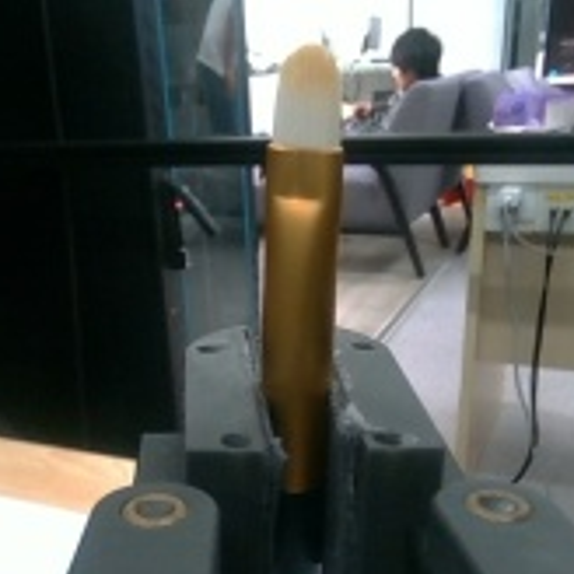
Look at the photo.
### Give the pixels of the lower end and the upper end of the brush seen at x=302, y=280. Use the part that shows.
x=291, y=491 and x=313, y=47

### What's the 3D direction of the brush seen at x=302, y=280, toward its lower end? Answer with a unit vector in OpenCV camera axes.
(-0.04, 1.00, -0.01)

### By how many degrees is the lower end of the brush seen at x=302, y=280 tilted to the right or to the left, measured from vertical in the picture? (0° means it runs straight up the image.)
left by 3°

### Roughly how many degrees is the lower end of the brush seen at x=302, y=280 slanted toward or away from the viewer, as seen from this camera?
toward by 1°

